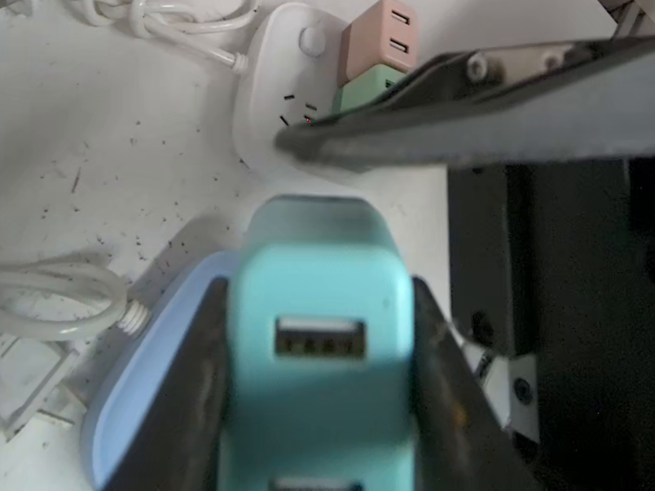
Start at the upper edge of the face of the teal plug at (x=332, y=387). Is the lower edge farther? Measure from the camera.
yep
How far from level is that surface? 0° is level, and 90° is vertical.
37 degrees
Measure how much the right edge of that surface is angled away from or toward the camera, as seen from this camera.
4 degrees away from the camera
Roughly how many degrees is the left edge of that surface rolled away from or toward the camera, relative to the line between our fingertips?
1 degree toward the camera
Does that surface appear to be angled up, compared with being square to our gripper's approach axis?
yep
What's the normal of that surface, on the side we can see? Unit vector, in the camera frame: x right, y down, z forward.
x=0.05, y=0.30, z=-0.95
